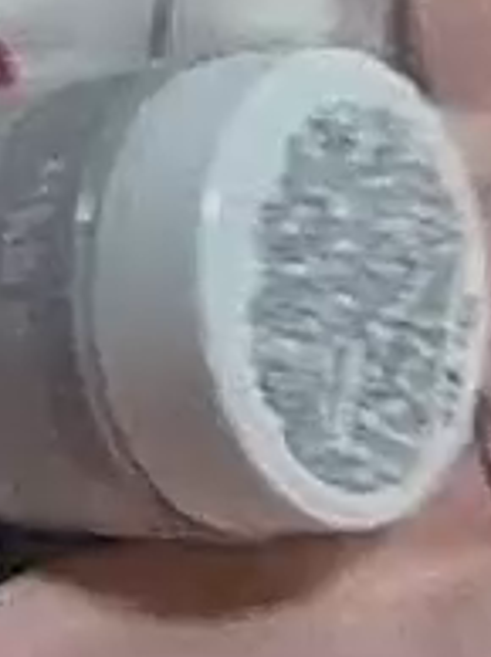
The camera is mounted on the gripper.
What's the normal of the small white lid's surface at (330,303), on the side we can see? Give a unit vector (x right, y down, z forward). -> [0.65, -0.04, -0.76]
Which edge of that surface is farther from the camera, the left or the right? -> Right
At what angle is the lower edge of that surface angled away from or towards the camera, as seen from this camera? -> 4 degrees towards
